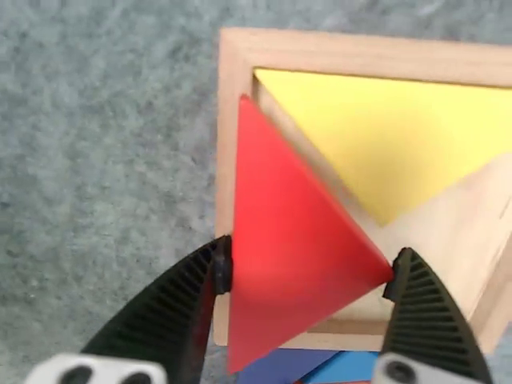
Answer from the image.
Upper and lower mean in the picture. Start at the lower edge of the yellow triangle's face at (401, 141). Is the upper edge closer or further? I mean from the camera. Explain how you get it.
Normal (right, down, forward): [0.02, 0.47, -0.88]
Result: closer
